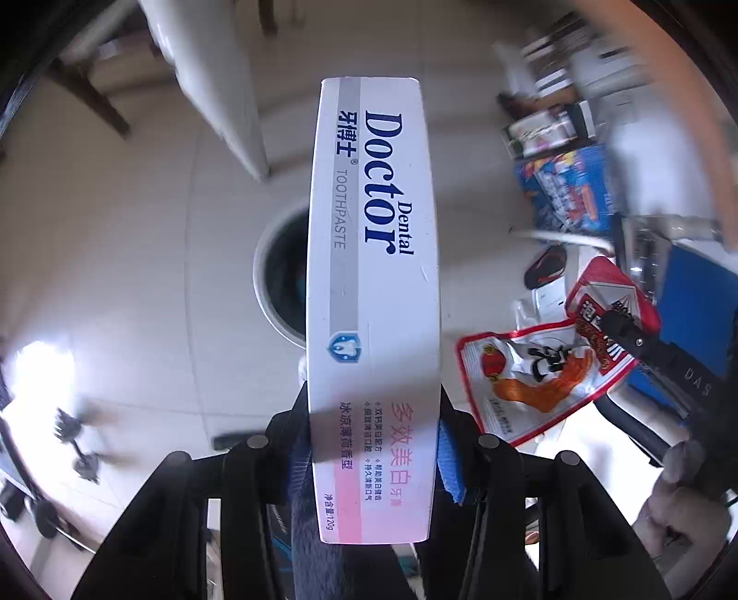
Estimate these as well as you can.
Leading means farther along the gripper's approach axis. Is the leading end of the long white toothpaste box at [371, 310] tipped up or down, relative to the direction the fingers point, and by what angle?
73 deg up.

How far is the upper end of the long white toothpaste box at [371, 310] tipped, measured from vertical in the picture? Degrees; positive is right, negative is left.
0

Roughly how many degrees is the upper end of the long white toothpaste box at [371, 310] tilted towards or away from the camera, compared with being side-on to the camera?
6 deg away.

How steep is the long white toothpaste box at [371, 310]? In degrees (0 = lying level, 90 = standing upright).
13 deg.

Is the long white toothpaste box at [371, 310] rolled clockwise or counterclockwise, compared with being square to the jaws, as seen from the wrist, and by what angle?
0 deg.

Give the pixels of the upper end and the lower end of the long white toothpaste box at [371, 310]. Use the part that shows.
[372, 76] and [370, 545]

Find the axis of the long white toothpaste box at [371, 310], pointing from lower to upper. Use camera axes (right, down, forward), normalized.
x=0.00, y=-1.00, z=0.09

